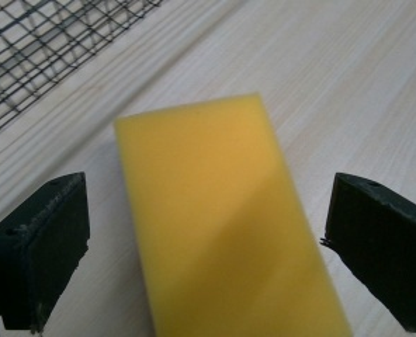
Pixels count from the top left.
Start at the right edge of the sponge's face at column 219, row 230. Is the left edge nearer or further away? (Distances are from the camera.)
nearer
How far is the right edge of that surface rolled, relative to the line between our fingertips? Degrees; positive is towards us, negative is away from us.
-3
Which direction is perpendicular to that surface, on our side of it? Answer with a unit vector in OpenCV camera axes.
[0.14, -0.33, -0.93]
